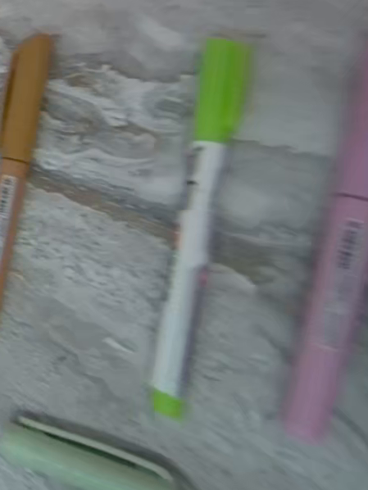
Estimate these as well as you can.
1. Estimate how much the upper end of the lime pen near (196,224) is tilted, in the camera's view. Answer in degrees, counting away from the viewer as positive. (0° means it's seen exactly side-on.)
5
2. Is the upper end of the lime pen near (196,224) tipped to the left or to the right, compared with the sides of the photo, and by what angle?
11 deg right
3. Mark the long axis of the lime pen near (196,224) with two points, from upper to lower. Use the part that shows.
(231,38) and (159,412)
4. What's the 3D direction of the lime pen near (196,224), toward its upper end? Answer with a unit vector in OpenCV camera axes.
(0.22, -0.97, 0.05)
